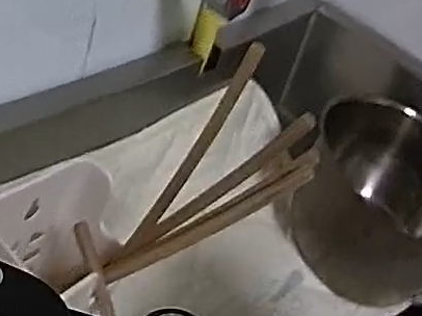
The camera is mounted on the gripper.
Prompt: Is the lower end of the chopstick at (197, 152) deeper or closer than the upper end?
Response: Deeper.

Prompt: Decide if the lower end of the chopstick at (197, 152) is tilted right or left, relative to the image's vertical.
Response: Left.

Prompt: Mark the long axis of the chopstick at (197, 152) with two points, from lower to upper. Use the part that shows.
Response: (126, 255) and (260, 44)

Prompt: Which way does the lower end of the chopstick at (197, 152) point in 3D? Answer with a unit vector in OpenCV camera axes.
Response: (-0.50, 0.75, 0.44)

